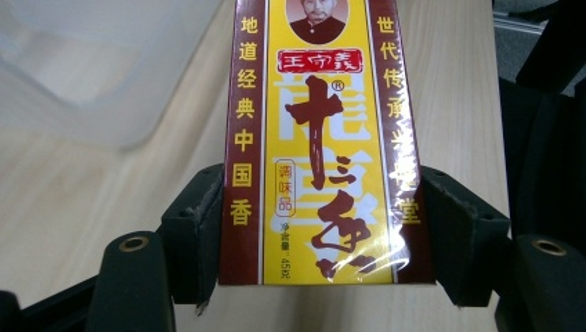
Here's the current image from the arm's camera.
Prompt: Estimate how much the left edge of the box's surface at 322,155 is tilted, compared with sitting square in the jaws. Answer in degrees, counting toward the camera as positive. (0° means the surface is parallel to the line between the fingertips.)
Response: -1

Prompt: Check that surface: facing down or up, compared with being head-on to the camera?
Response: up

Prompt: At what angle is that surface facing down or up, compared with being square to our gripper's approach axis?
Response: 37 degrees up

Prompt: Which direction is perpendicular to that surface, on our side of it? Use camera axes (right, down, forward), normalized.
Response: [-0.01, -0.33, -0.94]

